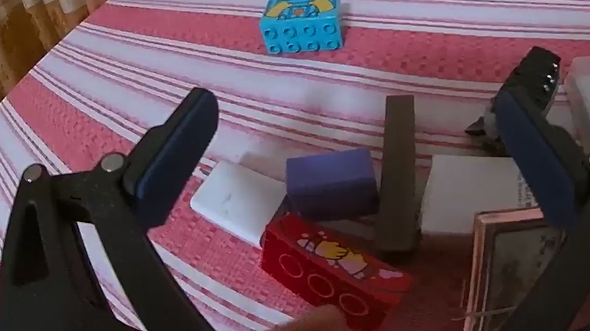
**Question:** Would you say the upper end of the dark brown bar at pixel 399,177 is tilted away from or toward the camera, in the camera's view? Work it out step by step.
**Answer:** Ends: upper 400,95; lower 396,258
Axis, lower to upper (right, down, forward): (0.22, -0.84, 0.49)
Result: away from the camera

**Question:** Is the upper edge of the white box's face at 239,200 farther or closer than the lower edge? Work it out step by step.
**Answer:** Normal (right, down, forward): (-0.26, -0.49, -0.83)
Result: farther

